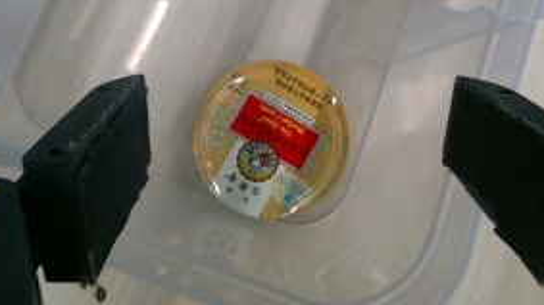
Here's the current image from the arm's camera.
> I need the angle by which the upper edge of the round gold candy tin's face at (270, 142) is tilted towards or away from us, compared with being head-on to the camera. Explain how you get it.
Normal (right, down, forward): (0.07, 0.07, -0.99)
Result: 3 degrees towards
